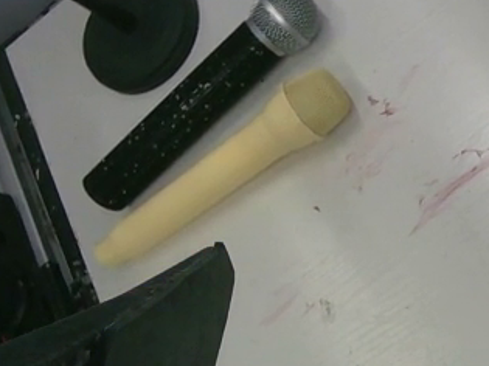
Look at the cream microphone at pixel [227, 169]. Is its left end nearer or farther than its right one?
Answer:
farther
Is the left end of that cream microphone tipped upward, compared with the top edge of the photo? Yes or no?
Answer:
no
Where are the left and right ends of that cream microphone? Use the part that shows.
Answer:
[100, 261] and [341, 85]
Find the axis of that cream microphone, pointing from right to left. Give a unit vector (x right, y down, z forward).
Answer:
(-0.71, 0.53, 0.46)
